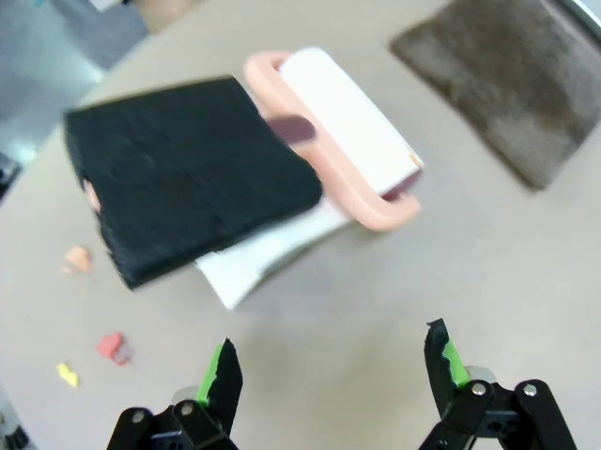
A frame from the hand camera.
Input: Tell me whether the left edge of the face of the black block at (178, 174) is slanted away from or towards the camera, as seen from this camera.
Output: Towards.
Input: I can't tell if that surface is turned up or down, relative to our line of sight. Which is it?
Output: Up.
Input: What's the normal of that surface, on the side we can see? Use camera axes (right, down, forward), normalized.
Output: (0.41, -0.48, -0.78)
